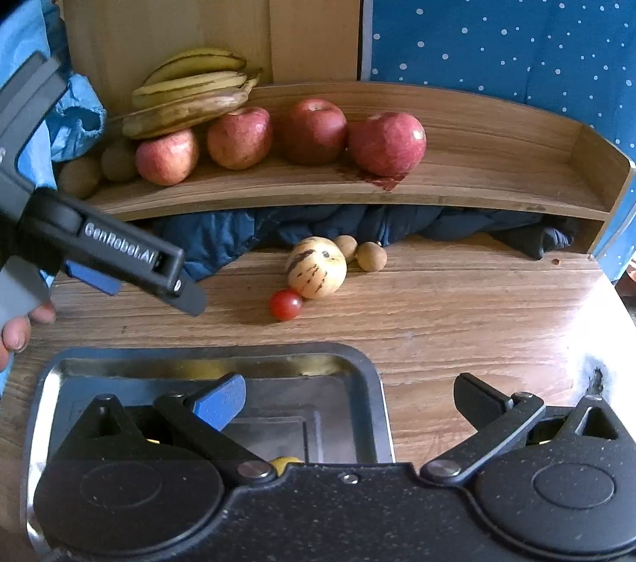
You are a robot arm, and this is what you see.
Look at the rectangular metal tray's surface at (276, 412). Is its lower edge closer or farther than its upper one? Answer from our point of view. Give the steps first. Normal (right, down, forward): (-0.03, -0.65, -0.76)
Result: Closer.
